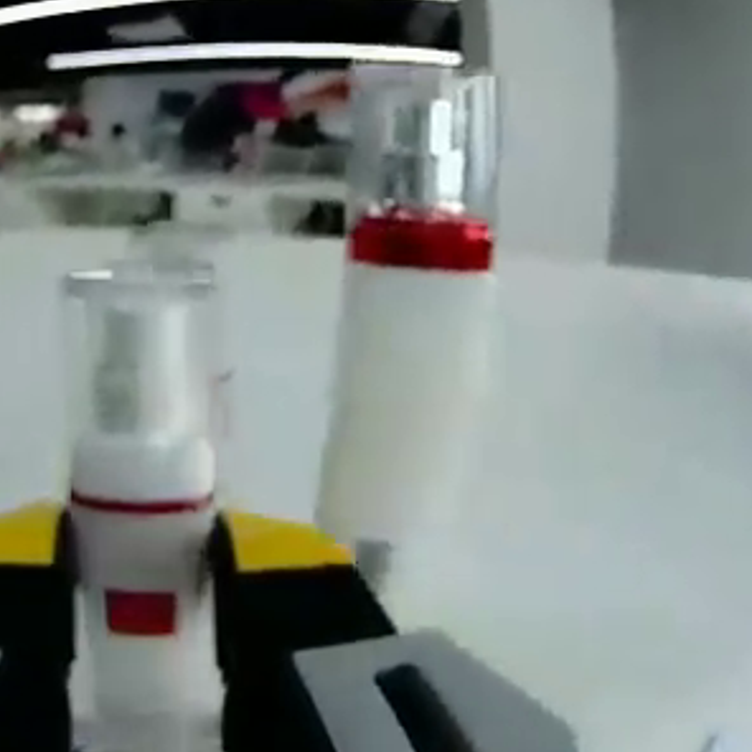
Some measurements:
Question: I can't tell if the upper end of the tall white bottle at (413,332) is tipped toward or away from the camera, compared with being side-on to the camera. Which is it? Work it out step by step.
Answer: Ends: upper (422,67); lower (360,591)
Axis, lower to upper (right, down, forward): x=0.11, y=-0.95, z=-0.30
Result: Toward

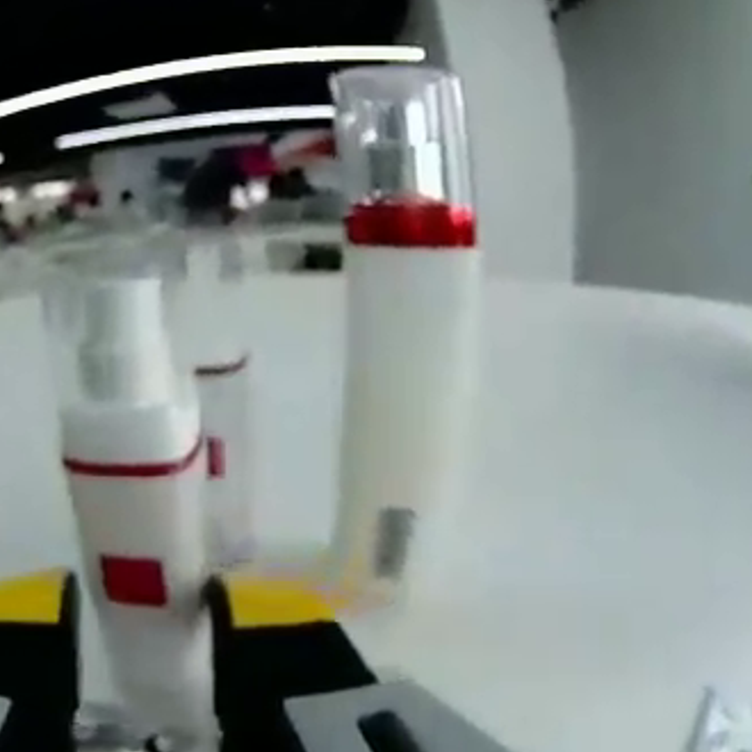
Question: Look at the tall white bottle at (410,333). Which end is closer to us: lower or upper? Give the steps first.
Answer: Ends: lower (369,596); upper (398,67)
Axis, upper to lower (right, down, forward): x=-0.07, y=0.96, z=0.28
Result: Upper

